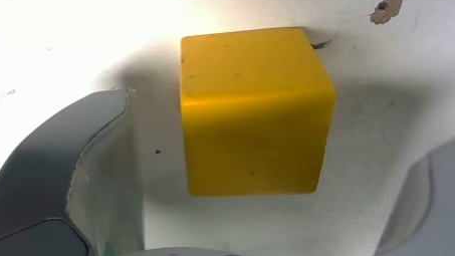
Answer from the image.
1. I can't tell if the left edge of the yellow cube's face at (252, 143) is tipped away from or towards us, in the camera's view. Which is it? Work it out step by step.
Normal (right, down, forward): [0.08, 0.60, -0.80]
Result: towards
